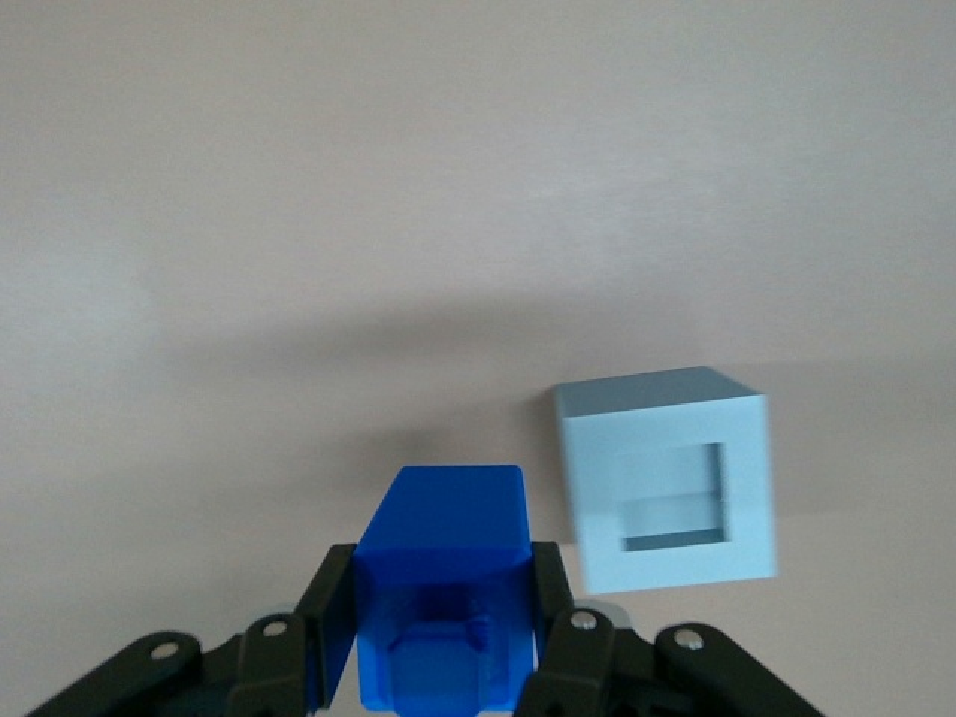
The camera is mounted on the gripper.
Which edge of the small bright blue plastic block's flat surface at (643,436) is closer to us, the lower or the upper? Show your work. Normal (right, down, forward): (-0.07, 0.16, -0.98)
Result: the upper edge
